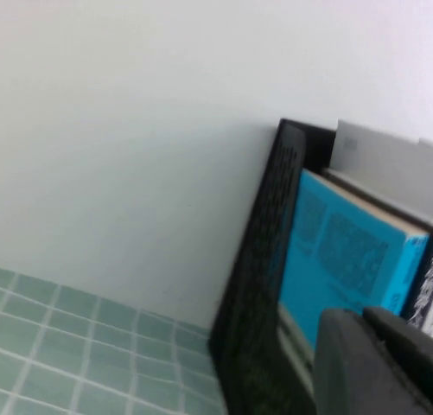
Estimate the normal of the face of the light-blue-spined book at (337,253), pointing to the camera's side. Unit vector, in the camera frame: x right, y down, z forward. (-0.95, -0.16, -0.26)
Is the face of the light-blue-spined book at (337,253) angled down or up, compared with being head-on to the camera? up
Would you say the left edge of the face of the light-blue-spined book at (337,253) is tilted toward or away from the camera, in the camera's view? away from the camera
